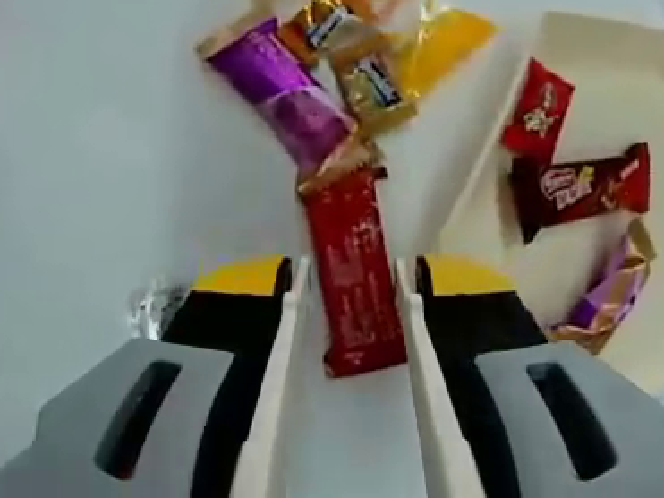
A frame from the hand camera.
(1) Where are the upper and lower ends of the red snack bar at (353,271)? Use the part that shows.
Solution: (335,169) and (374,371)
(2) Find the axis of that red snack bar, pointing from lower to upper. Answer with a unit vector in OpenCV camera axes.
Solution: [-0.17, -0.98, -0.09]
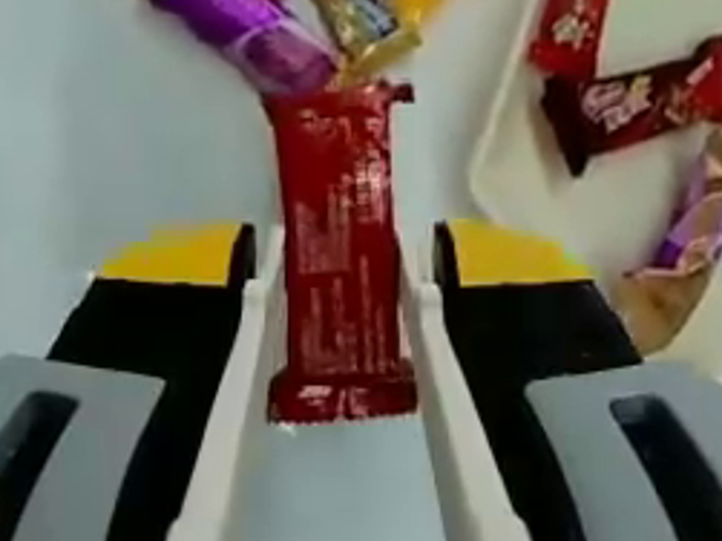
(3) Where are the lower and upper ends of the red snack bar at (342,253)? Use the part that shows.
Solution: (351,421) and (334,83)
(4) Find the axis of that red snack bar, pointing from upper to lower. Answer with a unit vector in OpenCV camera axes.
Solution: [0.06, 0.99, -0.13]
